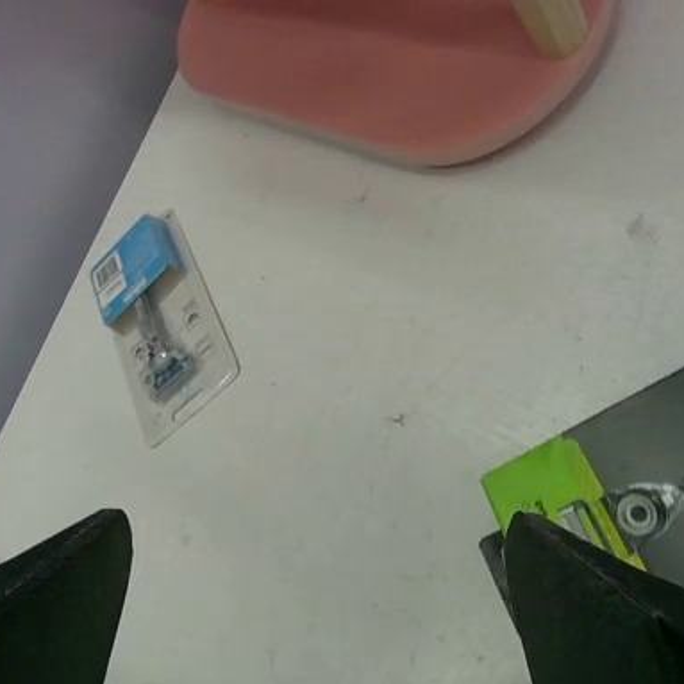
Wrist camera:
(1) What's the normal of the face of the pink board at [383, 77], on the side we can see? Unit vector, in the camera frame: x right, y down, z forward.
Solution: [-0.54, -0.31, -0.78]
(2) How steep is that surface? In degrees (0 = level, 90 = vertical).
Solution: 1°
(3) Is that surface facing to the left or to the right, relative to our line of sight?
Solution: to the left
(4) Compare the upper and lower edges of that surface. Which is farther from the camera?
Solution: the upper edge
